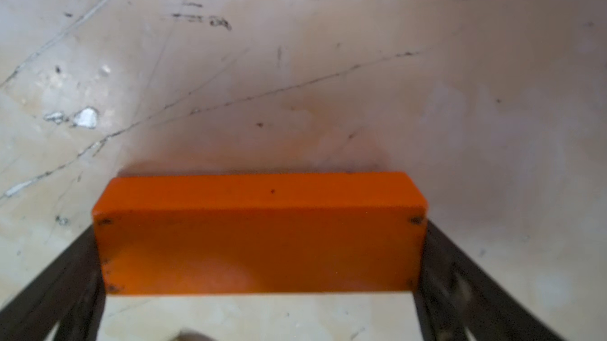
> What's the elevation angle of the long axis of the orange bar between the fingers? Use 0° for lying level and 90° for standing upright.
3 degrees
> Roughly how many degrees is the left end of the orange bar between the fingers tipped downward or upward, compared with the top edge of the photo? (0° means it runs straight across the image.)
upward by 5 degrees
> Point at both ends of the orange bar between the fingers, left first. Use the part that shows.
[88, 229] and [438, 258]
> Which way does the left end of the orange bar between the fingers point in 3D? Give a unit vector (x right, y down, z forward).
[-0.98, -0.05, -0.20]
